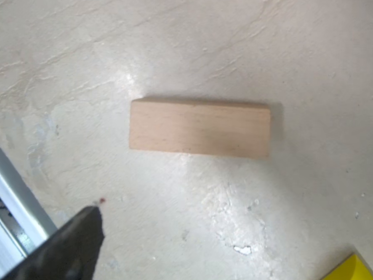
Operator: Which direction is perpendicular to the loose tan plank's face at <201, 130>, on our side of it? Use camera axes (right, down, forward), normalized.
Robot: (-0.25, 0.23, -0.94)
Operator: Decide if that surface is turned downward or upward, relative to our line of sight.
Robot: Down
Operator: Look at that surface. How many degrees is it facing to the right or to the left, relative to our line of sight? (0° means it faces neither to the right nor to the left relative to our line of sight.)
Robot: 12 degrees left
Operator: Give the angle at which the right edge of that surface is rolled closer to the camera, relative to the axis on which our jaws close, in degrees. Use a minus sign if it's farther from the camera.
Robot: 5
